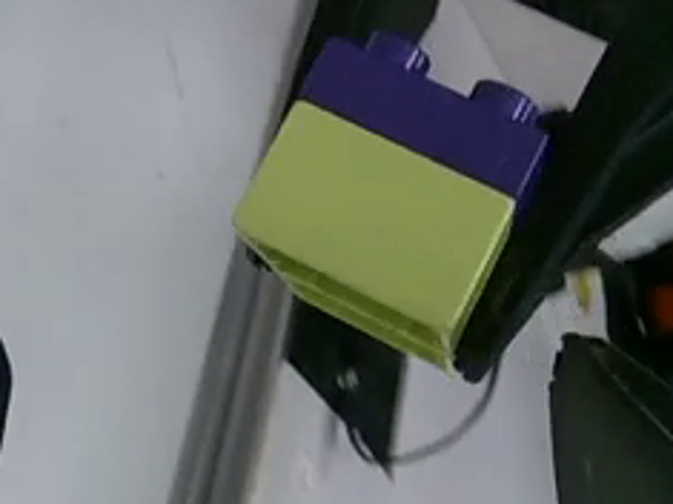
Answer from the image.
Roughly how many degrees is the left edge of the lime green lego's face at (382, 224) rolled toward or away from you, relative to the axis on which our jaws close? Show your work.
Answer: Normal (right, down, forward): [-0.09, -0.19, -0.98]
Line between the fingertips: [1.00, 0.01, 0.02]
Result: 6 degrees away.
